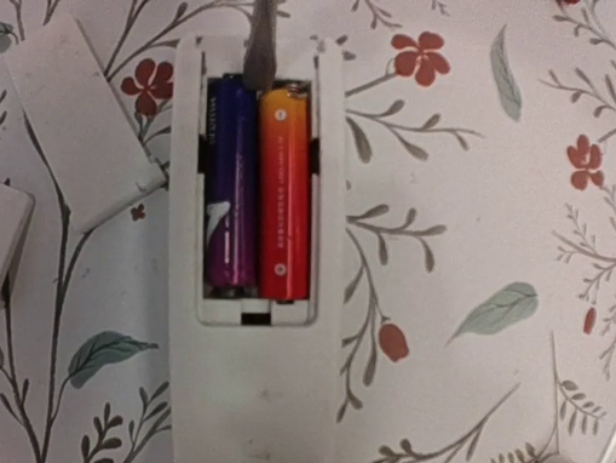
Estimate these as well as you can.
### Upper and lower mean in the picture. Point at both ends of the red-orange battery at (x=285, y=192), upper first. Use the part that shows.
(x=283, y=84) and (x=285, y=301)

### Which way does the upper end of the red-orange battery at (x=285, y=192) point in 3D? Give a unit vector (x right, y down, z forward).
(0.00, -1.00, 0.06)

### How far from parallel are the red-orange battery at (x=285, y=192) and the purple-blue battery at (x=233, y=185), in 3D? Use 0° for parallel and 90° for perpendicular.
1 degree

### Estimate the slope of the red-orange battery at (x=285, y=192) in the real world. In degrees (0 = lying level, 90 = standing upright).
0 degrees

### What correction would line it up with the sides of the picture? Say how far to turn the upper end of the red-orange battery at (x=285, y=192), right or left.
0 degrees

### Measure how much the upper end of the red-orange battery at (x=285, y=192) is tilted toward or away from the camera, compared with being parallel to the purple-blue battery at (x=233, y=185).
0 degrees

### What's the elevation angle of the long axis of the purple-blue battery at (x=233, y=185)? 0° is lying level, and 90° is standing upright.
1 degree

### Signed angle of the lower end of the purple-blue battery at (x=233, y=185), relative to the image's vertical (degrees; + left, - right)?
0

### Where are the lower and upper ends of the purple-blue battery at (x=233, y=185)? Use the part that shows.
(x=233, y=295) and (x=233, y=75)

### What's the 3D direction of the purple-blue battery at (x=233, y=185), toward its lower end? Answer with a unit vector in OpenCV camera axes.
(0.01, 1.00, -0.07)

